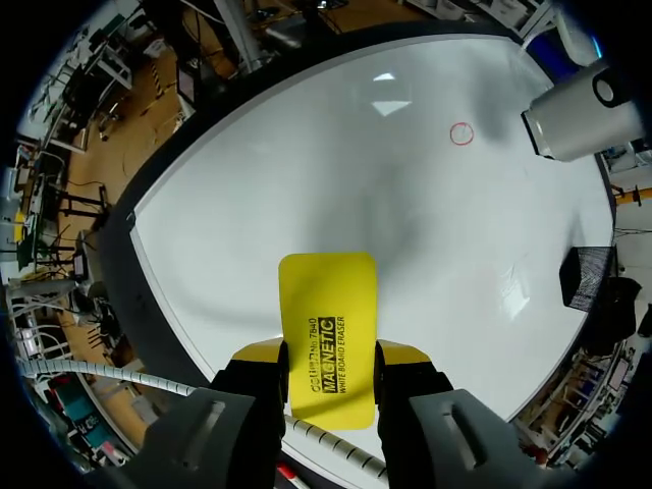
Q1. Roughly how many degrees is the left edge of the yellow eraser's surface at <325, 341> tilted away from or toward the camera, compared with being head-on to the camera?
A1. 5° away from the camera.

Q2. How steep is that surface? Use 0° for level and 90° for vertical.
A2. 6°.

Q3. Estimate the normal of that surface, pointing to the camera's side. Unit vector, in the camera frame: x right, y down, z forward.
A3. (-0.08, -0.13, -0.99)

